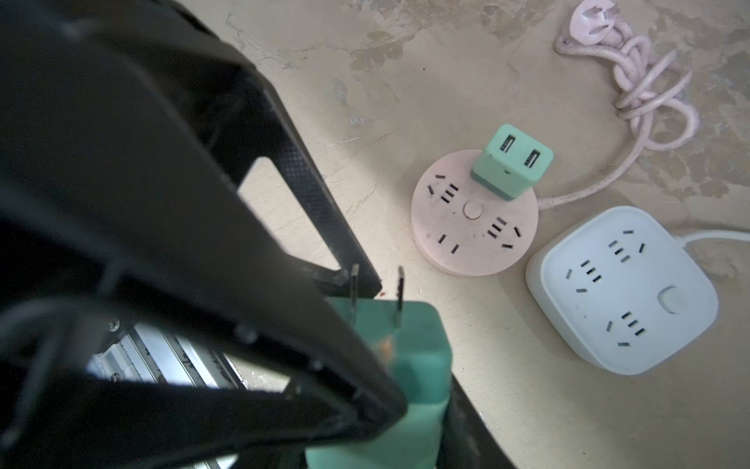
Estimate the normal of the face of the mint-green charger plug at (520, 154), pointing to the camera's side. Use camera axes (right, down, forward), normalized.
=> (-0.11, -0.18, -0.98)
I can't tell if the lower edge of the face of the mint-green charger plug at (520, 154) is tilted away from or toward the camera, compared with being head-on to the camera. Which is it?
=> Toward.
